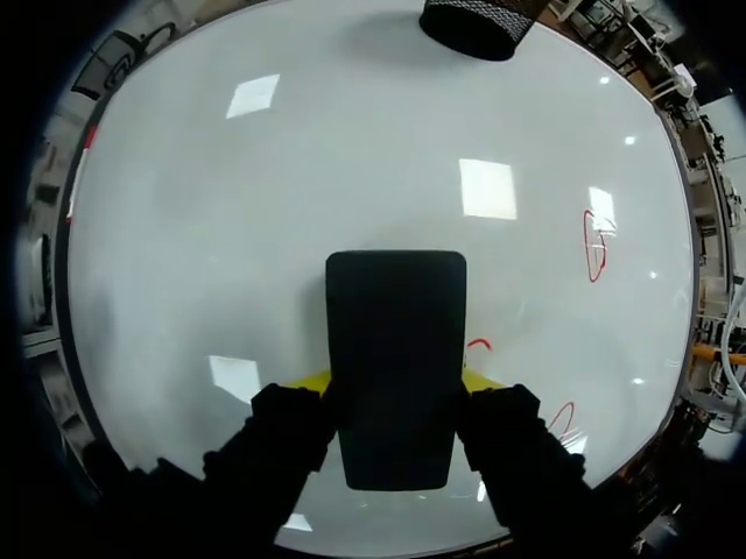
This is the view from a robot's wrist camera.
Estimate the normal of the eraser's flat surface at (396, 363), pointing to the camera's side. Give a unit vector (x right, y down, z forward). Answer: (-0.07, 0.04, -1.00)
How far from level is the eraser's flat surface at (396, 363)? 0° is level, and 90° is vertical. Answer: 4 deg
